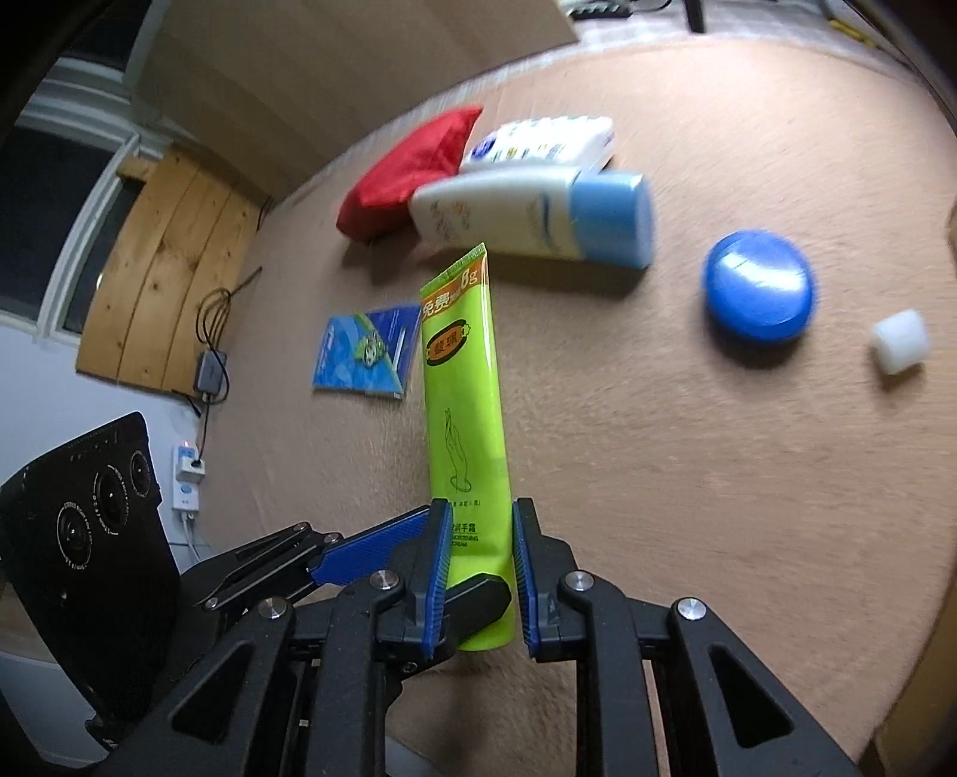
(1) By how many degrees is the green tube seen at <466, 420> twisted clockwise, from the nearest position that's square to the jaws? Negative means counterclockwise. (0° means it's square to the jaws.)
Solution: -8
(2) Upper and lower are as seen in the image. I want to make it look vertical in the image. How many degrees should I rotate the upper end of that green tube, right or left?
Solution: turn it 6° right
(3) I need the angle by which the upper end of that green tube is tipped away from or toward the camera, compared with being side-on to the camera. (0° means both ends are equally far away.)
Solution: 17° away
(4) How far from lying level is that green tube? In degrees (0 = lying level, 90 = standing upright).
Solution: 2°
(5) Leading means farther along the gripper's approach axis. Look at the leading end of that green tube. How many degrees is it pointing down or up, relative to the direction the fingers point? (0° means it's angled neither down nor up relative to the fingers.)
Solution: 61° up
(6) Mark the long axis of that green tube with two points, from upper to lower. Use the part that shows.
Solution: <448, 246> and <486, 594>
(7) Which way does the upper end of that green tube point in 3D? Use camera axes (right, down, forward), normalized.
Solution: [-0.11, -0.94, 0.31]
